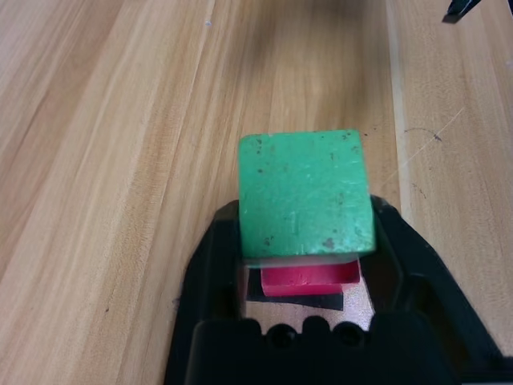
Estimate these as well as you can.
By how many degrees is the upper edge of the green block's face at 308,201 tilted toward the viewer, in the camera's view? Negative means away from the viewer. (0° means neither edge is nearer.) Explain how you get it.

Normal (right, down, forward): [-0.08, -0.32, -0.95]
Result: -17

